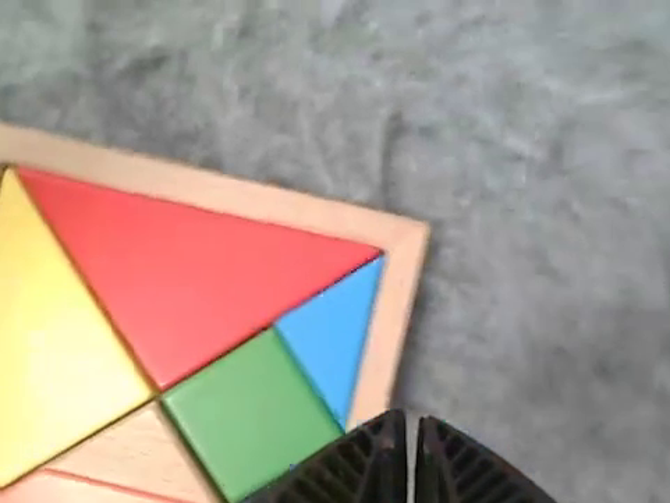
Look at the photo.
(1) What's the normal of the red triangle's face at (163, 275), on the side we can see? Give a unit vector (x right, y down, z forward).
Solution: [-0.18, -0.11, -0.98]
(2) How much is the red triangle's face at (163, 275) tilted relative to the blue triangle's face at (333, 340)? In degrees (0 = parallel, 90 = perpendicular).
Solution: 5°.
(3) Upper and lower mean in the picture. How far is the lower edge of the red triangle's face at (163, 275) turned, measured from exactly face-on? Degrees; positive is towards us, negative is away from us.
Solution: 4
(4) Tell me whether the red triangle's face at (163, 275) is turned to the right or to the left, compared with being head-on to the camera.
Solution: Left.
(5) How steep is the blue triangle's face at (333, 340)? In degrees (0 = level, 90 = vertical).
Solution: 2°.
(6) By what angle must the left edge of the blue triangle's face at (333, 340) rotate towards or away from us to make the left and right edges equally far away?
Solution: Turn it towards us by 7°.
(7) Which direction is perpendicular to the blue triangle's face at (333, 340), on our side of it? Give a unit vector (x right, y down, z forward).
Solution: [-0.11, -0.06, -0.99]
